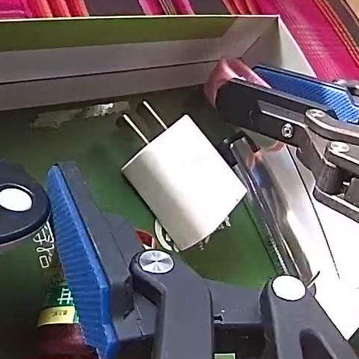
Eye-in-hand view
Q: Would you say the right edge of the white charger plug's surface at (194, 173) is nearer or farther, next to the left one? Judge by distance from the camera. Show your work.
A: Normal (right, down, forward): [0.55, -0.40, -0.73]
Result: farther
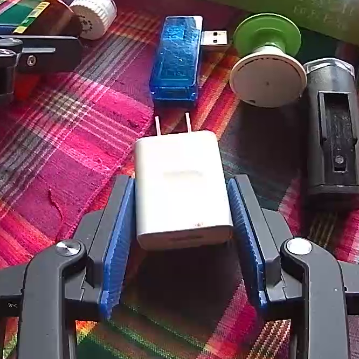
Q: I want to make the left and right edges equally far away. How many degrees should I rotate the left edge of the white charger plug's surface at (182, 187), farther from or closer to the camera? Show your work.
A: Normal (right, down, forward): [-0.06, -0.47, -0.88]
Result: turn it 3° closer to the camera
